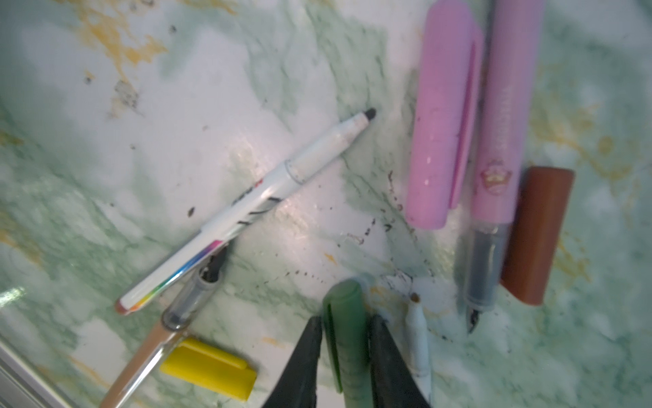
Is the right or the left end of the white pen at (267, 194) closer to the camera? Right.
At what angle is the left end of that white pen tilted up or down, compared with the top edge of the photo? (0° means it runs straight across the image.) 38 degrees down.
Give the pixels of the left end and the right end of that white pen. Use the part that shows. (118, 312) and (375, 109)
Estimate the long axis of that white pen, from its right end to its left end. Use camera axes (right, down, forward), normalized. [-0.79, 0.54, 0.27]
